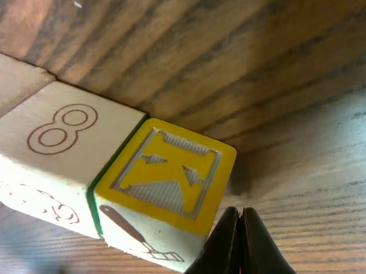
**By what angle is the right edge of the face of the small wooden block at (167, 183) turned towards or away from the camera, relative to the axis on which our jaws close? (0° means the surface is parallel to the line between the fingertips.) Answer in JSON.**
{"direction": "away", "degrees": 12}

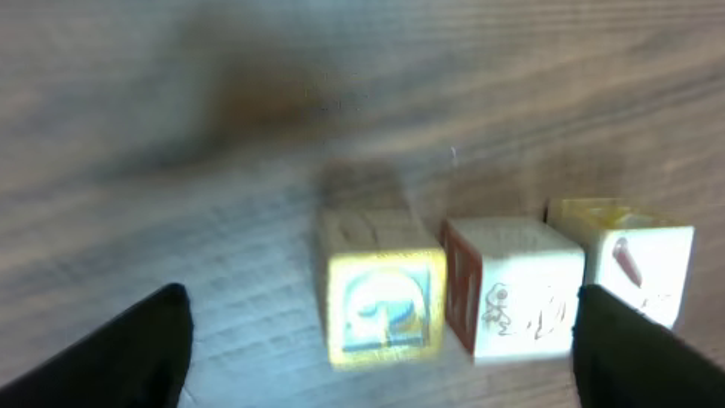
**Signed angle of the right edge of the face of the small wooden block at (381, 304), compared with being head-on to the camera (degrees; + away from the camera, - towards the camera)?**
14

